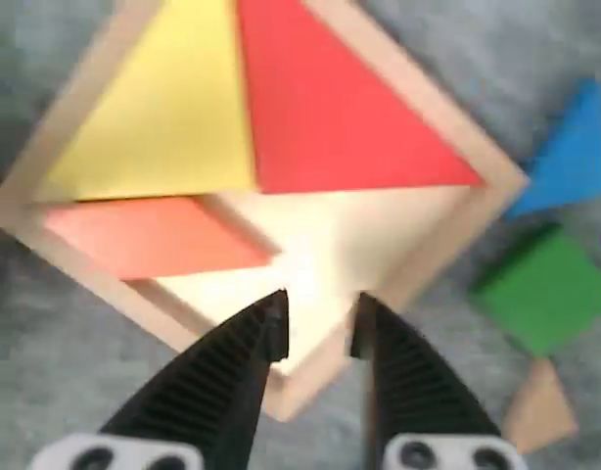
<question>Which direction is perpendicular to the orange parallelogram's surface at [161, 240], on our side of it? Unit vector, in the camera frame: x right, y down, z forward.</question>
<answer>x=-0.05, y=0.31, z=-0.95</answer>
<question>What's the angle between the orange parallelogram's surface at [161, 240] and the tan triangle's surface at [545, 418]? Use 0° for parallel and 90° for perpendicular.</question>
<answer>2°</answer>
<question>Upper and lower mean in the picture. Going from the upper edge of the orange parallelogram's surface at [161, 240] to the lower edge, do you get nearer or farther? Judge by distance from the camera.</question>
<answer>Farther</answer>
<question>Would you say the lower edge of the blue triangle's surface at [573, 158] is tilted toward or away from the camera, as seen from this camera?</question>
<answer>Away from the camera</answer>
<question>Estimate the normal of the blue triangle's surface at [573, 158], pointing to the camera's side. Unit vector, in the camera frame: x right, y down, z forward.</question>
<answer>x=-0.04, y=0.28, z=-0.96</answer>
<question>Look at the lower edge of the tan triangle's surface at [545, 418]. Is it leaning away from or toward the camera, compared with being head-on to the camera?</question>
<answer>Away from the camera</answer>
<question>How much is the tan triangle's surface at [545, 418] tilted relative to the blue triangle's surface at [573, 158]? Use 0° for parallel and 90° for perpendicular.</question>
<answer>0°</answer>
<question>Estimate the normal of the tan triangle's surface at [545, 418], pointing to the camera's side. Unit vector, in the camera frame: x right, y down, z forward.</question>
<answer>x=-0.04, y=0.29, z=-0.96</answer>
